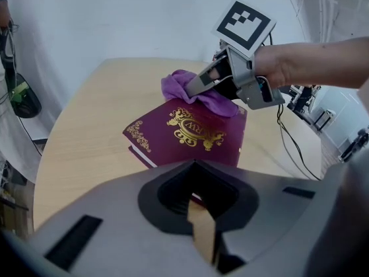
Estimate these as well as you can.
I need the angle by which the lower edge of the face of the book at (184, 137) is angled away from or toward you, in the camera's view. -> 35° toward.
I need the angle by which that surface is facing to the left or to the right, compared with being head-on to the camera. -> 12° right.
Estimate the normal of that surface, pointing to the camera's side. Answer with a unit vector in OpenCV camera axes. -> (0.17, -0.55, -0.82)
